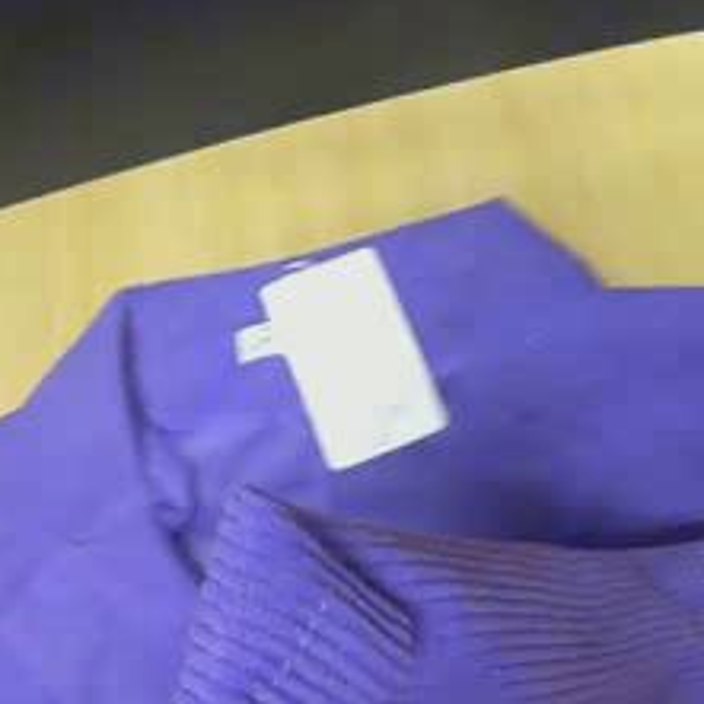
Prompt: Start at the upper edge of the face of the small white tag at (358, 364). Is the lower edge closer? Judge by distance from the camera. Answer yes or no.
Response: Yes

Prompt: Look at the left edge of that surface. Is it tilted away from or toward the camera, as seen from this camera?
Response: Away

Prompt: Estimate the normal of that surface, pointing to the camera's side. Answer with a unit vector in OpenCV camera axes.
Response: [-0.23, -0.36, -0.91]

